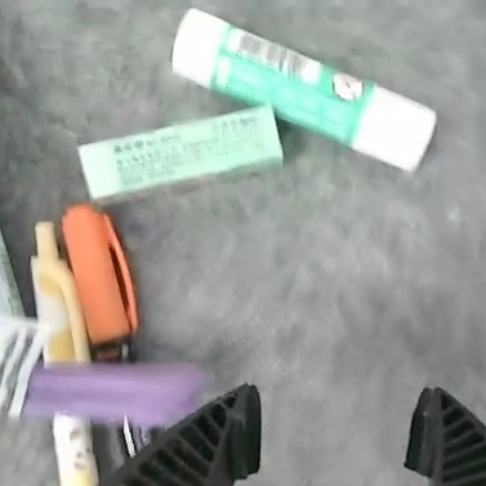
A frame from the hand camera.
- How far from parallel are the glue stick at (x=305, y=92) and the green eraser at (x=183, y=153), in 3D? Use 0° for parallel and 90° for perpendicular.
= 37 deg.
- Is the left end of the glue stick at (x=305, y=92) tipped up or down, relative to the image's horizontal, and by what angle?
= Up by 24 deg.
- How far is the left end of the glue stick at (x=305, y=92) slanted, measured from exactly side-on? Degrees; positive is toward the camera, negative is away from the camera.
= -6
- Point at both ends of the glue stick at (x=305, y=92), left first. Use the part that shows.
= (x=176, y=35) and (x=426, y=146)
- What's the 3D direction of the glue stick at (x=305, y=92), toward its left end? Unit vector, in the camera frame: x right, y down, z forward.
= x=-0.92, y=-0.39, z=0.11
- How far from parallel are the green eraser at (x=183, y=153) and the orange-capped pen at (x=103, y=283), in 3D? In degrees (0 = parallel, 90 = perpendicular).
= 89 deg.
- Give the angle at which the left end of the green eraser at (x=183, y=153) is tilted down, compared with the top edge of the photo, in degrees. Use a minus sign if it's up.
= 12
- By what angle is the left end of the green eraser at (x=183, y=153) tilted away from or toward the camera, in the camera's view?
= Away from the camera by 3 deg.
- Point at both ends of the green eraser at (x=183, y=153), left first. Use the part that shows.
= (x=84, y=175) and (x=278, y=133)
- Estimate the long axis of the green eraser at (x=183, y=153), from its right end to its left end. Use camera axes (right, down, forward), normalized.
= x=-0.97, y=0.23, z=-0.01
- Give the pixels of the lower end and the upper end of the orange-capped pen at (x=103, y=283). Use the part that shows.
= (x=121, y=361) and (x=84, y=203)
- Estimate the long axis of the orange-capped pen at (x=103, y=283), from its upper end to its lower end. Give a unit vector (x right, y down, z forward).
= x=0.22, y=0.96, z=-0.17
